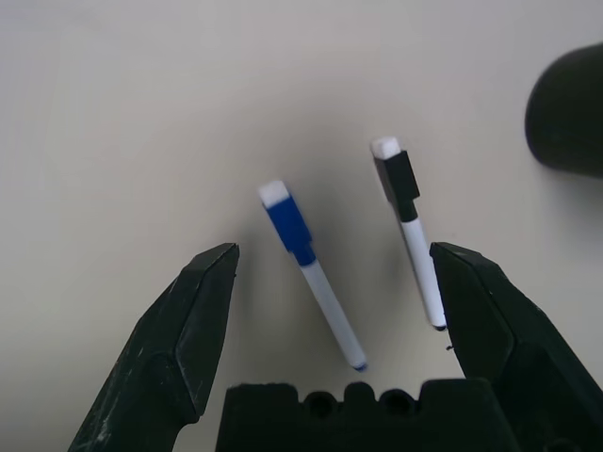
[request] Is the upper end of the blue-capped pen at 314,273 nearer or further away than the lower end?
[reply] nearer
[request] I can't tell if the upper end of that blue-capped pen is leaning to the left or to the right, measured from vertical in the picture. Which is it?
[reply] left
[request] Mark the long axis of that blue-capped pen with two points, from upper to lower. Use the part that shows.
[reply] 269,183 and 362,371
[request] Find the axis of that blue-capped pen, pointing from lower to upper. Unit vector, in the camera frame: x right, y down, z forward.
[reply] x=-0.38, y=-0.80, z=-0.46
